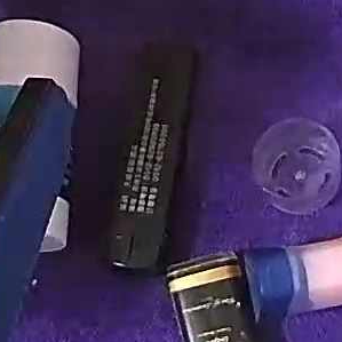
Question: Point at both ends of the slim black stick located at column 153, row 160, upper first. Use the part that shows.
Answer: column 178, row 49 and column 128, row 271

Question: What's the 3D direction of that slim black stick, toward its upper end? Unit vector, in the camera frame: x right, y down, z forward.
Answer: x=0.20, y=-0.94, z=0.27

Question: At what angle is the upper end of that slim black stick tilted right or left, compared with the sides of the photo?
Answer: right by 13 degrees

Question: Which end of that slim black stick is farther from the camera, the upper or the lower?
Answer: upper

